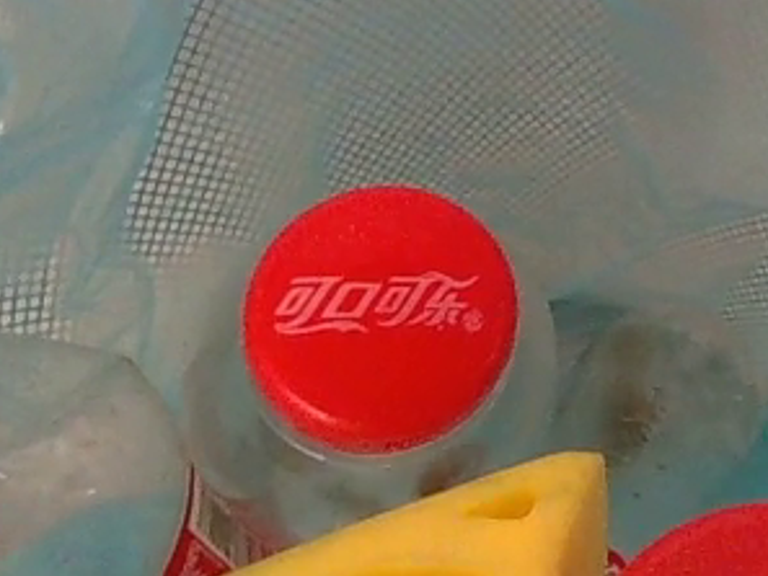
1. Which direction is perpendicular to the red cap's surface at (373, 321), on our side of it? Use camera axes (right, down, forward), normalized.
x=0.00, y=-0.44, z=-0.90
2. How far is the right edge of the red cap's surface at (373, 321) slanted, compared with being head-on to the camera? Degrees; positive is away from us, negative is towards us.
-1
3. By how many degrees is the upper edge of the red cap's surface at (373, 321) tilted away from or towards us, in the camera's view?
24 deg away from us
